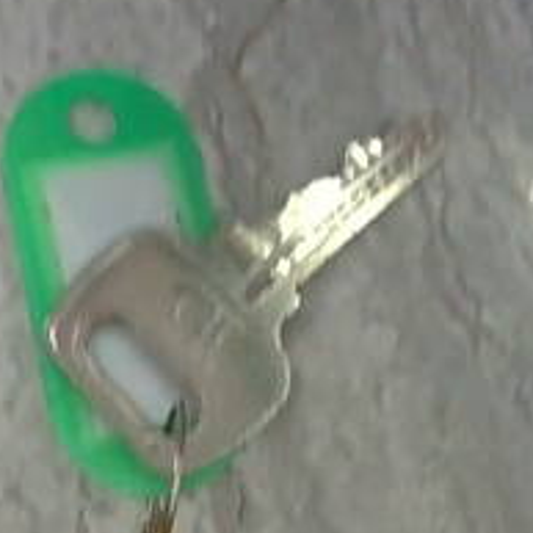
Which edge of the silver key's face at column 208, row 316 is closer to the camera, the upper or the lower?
the lower edge
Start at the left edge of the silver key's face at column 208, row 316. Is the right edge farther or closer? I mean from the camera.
farther
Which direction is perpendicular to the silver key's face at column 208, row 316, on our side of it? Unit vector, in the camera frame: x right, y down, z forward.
[0.20, -0.28, -0.94]
